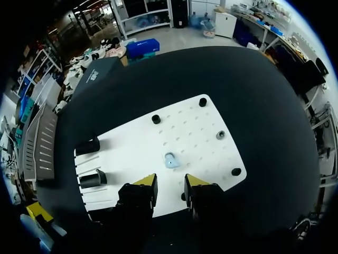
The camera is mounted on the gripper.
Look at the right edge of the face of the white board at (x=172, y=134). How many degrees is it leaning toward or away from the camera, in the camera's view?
4° toward the camera

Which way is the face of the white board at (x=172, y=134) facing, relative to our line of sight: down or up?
up

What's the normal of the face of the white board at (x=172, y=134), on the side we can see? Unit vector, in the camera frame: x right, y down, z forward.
[-0.11, -0.36, -0.93]

